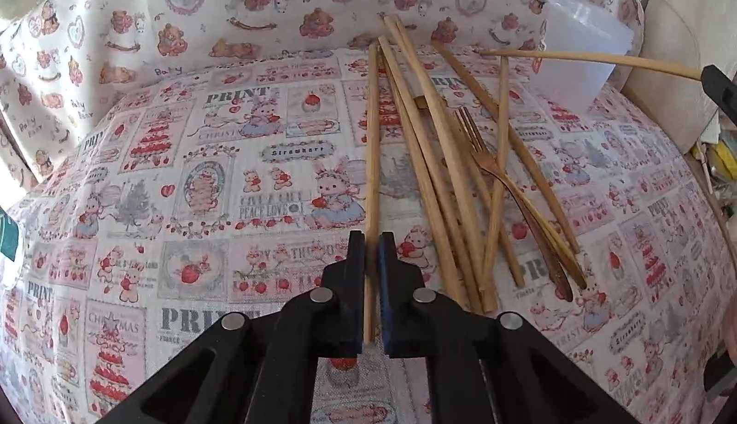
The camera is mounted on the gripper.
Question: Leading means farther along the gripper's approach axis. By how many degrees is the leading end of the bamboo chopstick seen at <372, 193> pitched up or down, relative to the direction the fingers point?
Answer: Up by 36°.

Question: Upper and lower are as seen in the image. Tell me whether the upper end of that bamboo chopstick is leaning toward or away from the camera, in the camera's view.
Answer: Away from the camera.

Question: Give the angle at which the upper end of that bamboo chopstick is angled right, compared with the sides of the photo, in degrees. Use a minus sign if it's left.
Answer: 1

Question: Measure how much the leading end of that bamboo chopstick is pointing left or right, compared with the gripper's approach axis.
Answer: Right by 2°.

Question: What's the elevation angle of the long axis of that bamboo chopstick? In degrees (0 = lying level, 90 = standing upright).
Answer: 1°.

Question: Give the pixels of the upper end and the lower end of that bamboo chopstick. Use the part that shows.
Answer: <373, 43> and <369, 343>

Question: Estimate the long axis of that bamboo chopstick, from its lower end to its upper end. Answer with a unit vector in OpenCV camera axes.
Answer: [0.02, -0.87, 0.49]

